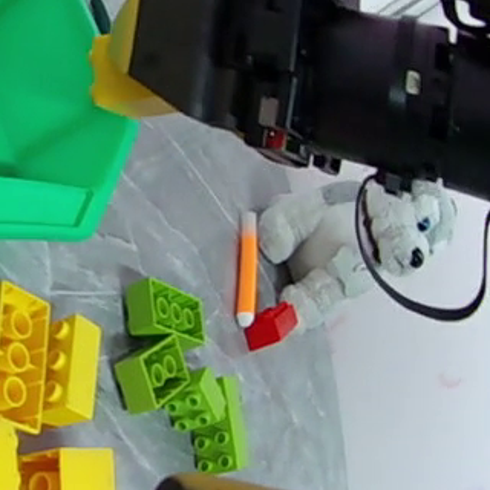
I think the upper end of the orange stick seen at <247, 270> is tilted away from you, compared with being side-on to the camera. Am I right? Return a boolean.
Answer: True
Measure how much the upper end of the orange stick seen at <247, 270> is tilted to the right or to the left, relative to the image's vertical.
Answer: 2° right
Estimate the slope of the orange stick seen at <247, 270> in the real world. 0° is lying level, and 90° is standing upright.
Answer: 1°
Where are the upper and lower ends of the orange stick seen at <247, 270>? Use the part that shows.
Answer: <248, 213> and <244, 327>
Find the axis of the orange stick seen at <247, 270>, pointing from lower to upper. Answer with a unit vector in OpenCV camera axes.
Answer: x=0.01, y=-0.68, z=0.73
